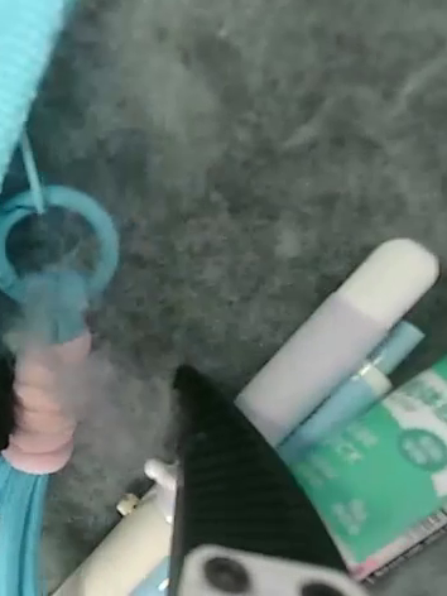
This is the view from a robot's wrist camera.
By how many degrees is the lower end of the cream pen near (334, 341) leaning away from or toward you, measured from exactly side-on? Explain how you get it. Ends: lower (253, 428); upper (422, 246)
Axis, upper to lower (right, down, forward): x=-0.62, y=0.78, z=0.09
Result: 2° away
